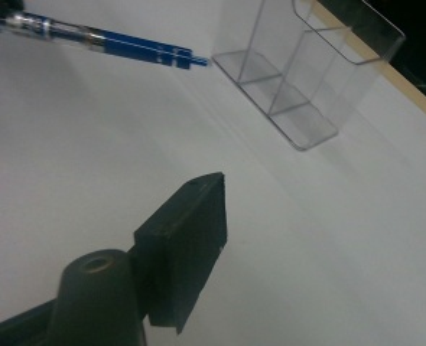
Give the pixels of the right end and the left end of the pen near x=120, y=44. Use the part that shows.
x=208, y=64 and x=0, y=15
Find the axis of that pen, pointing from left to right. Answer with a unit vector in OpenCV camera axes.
(0.98, 0.10, 0.15)
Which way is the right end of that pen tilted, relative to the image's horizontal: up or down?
down
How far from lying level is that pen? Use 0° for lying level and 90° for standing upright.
1°
